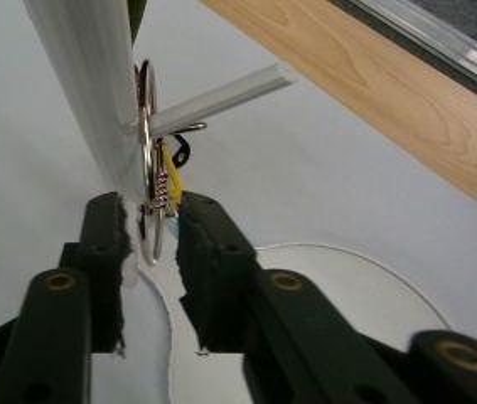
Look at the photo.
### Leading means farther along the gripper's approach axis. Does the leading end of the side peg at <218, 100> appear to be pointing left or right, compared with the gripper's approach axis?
Left

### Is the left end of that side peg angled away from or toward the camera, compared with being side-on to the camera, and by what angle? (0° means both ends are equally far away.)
20° away

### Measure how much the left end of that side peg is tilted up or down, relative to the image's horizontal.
22° down

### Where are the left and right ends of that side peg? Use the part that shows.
<150, 129> and <296, 68>

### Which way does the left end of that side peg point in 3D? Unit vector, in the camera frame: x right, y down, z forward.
(-0.91, 0.22, 0.35)

